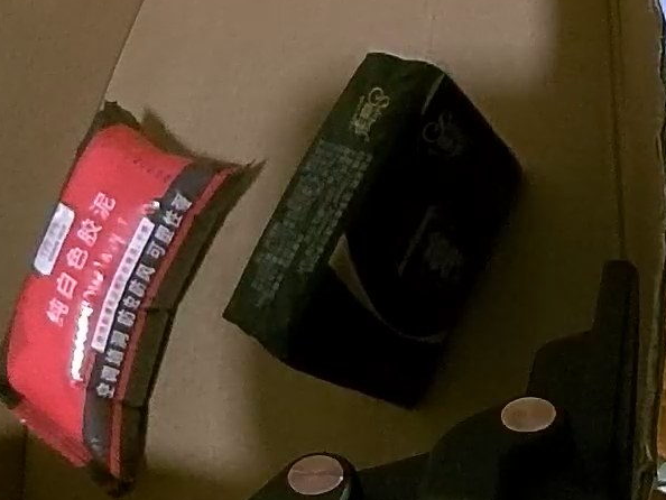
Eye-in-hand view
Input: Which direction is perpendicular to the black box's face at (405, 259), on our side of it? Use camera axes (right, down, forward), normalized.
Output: [0.64, 0.29, -0.71]
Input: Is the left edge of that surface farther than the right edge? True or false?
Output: False
